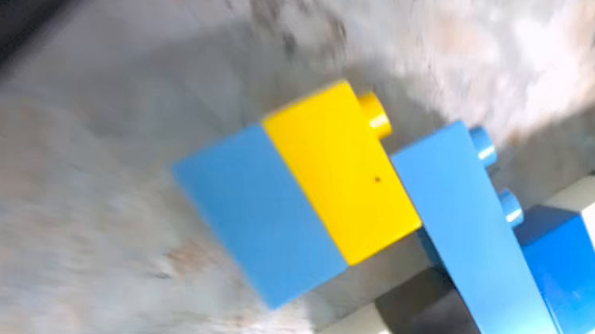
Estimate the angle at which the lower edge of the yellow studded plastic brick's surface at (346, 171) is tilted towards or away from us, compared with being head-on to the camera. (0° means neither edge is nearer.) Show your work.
Normal (right, down, forward): (-0.05, 0.04, -1.00)
Result: 2 deg away from us

